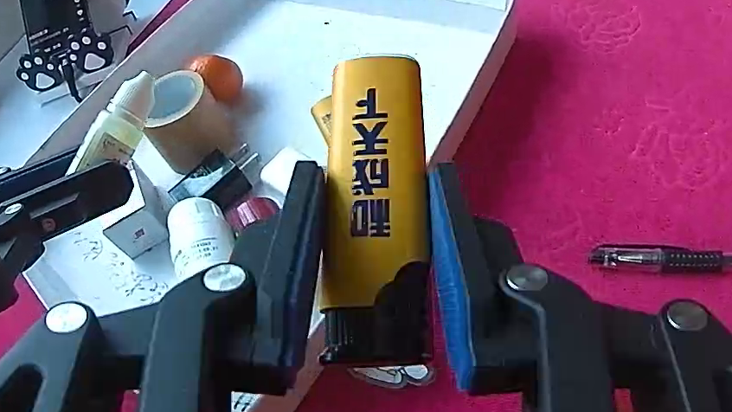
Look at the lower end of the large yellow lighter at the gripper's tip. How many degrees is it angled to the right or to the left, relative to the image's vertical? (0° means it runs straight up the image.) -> 0 degrees
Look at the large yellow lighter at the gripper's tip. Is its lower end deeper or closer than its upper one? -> closer
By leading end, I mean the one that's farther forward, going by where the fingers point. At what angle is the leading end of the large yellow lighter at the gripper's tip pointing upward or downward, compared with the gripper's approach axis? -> upward by 35 degrees
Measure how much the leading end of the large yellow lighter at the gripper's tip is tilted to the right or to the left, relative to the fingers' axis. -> 0 degrees
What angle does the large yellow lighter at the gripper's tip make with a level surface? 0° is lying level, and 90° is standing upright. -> 11 degrees
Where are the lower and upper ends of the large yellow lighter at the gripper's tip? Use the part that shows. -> (x=375, y=366) and (x=374, y=56)
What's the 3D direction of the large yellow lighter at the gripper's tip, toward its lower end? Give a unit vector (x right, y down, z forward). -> x=-0.01, y=0.93, z=-0.38
